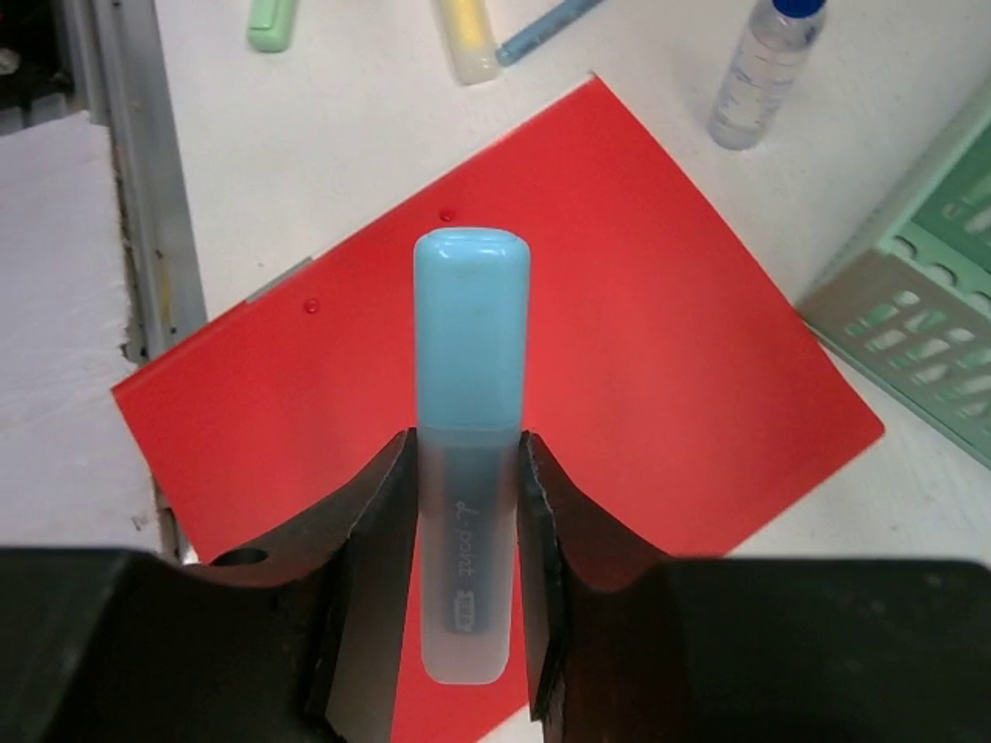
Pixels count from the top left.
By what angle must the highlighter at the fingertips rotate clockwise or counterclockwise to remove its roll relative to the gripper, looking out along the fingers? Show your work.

Ends: upper [473, 228]; lower [462, 685]
Axis, lower to upper (right, down, forward): (0.04, -0.93, -0.35)
Fingers: (0.01, -0.77, 0.64)
Result: turn it 2 deg CCW

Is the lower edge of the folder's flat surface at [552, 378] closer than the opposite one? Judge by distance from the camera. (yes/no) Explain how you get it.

Normal (right, down, forward): (-0.05, -0.18, -0.98)
Result: yes

